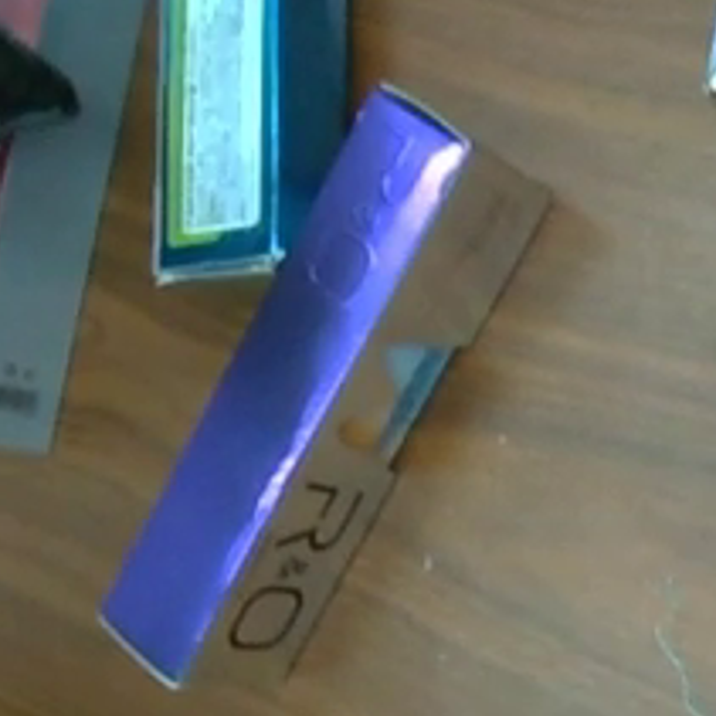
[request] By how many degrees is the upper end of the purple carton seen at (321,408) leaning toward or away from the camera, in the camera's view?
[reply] 13° toward the camera
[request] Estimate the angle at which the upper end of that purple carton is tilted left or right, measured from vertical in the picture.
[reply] 27° right
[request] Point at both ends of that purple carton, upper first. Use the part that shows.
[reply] (465,133) and (177,687)
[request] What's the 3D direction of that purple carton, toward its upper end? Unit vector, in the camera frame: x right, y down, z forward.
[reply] [0.46, -0.87, -0.17]
